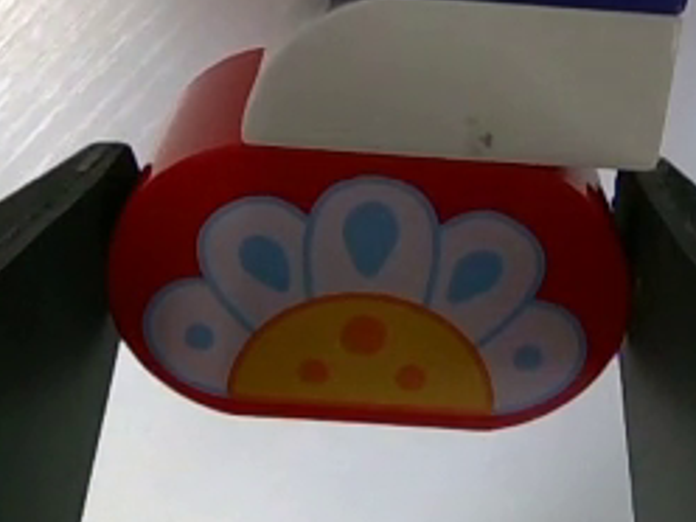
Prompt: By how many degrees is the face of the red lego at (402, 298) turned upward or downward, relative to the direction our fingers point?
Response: 29° upward

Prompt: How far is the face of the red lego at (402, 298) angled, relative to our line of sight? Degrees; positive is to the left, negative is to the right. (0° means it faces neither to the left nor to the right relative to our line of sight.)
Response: 0

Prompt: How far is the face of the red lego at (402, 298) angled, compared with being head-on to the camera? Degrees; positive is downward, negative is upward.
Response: 34

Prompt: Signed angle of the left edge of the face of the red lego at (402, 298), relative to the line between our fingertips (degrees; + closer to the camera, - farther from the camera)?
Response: 0

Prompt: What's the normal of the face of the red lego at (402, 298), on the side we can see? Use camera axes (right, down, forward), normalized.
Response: x=-0.05, y=0.53, z=-0.85

